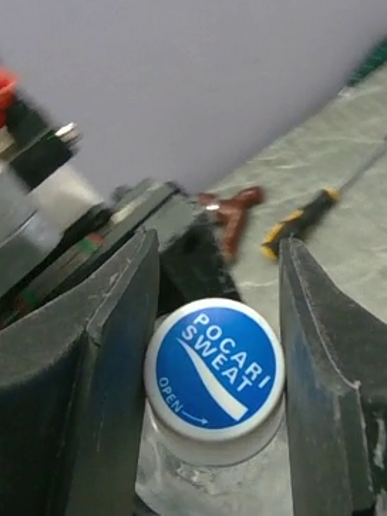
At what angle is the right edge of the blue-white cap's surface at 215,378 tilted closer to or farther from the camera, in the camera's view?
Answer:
closer by 1°
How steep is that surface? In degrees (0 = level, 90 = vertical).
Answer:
26°
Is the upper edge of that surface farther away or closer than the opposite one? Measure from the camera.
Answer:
farther away
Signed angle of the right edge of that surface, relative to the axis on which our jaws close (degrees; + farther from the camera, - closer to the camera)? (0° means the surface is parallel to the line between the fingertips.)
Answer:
2
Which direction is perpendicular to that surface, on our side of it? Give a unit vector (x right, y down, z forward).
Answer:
[-0.05, -0.38, -0.92]
